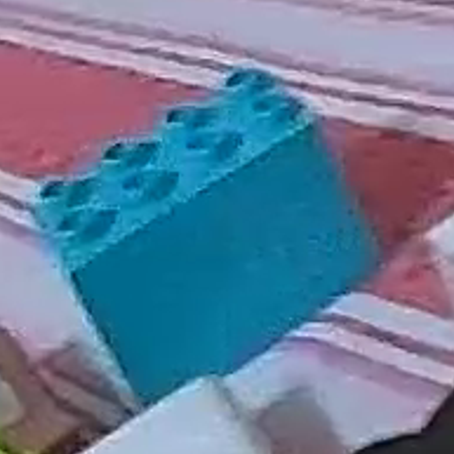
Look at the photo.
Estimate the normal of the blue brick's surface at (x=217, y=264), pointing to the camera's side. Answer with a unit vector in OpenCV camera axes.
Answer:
(0.32, 0.36, -0.88)
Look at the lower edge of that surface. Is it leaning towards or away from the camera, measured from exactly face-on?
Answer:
Away.
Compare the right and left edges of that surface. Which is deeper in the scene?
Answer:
Right.
